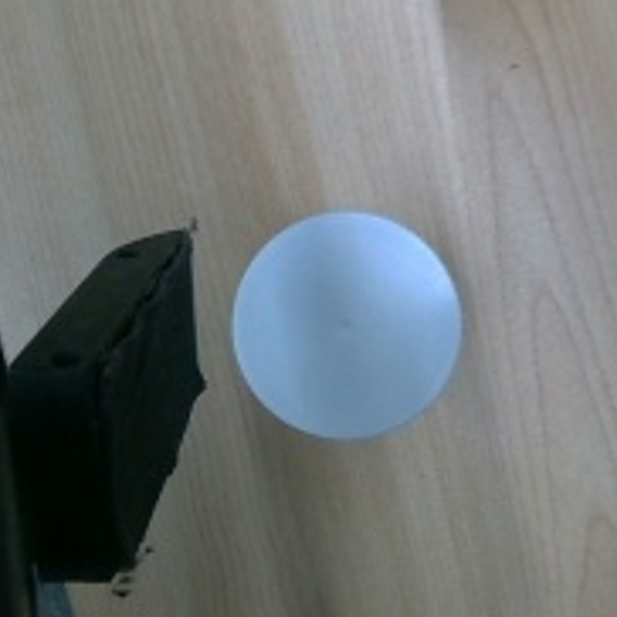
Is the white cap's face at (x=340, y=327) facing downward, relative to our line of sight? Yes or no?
yes
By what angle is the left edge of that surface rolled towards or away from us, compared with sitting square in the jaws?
towards by 1°
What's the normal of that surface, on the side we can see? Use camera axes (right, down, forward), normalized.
[-0.03, 0.14, -0.99]
